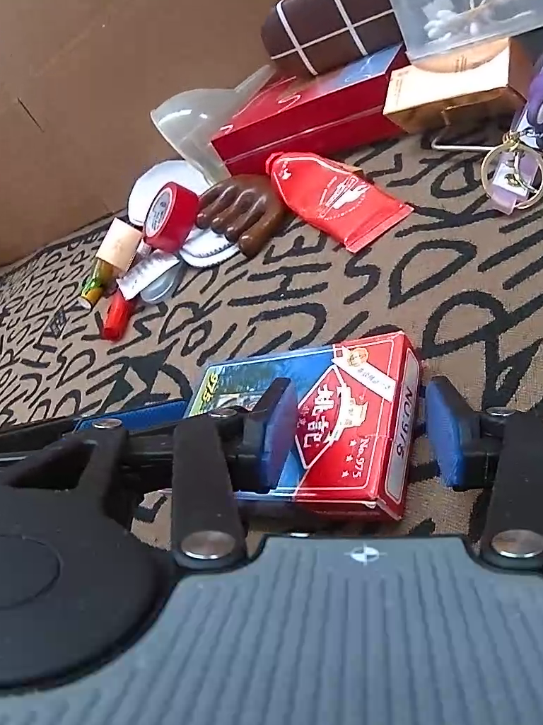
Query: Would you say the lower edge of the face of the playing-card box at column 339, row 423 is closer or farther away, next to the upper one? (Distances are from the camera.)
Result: Closer
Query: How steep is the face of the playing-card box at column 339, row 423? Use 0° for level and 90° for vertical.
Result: 2°
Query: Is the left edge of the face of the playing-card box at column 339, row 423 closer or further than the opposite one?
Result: Further
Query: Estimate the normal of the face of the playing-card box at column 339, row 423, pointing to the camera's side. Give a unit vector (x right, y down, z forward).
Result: (-0.51, -0.61, -0.61)
